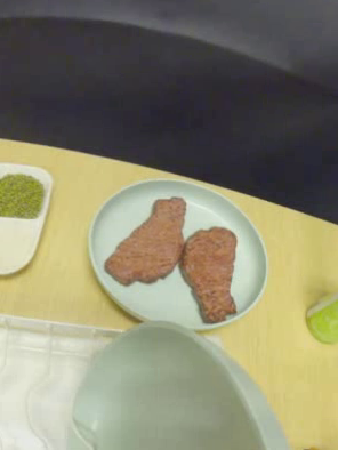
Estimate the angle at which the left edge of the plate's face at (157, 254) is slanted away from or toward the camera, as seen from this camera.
12° toward the camera

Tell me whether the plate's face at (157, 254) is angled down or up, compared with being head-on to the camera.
up

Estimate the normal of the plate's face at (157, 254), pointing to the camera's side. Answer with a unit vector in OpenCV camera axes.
(0.22, -0.61, -0.76)

